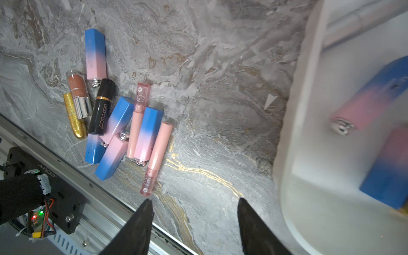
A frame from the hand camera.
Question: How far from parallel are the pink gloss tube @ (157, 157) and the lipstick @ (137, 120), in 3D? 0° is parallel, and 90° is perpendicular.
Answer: 8°

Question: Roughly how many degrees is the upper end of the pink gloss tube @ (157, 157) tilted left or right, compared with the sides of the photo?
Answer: 17° right

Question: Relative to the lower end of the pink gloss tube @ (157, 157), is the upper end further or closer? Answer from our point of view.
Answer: Closer

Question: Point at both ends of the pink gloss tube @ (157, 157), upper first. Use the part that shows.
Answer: (167, 123) and (145, 195)

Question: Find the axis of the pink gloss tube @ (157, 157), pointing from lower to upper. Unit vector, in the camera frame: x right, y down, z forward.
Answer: x=0.34, y=-0.94, z=-0.11

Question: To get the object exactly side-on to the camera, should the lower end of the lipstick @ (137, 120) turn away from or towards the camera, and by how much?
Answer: Turn it 4° towards the camera

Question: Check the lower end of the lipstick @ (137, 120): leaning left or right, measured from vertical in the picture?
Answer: Left

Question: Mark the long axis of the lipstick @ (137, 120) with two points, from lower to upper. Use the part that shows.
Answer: (129, 157) and (144, 83)

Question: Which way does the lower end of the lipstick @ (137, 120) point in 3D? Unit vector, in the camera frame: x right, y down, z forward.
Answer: x=-0.23, y=0.97, z=0.02

